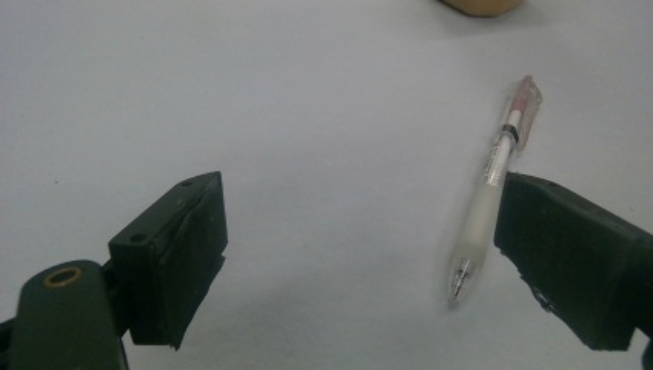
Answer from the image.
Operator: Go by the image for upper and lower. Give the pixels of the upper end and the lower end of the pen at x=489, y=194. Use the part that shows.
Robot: x=531, y=76 and x=450, y=302
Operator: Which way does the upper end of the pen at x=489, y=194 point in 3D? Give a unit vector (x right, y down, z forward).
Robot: [0.51, -0.69, 0.51]
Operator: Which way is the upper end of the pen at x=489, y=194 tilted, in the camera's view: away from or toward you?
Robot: away from me
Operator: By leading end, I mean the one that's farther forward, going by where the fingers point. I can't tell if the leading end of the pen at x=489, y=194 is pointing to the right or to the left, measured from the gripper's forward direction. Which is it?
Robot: to the right
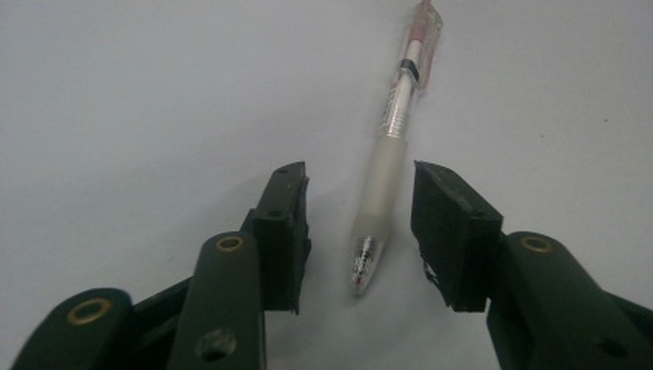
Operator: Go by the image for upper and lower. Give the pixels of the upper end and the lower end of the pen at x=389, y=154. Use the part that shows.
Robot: x=429, y=0 and x=353, y=292
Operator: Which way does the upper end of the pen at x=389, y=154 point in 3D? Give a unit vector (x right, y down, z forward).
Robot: [0.30, -0.84, 0.45]
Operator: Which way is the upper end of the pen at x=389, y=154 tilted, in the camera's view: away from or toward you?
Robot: away from me
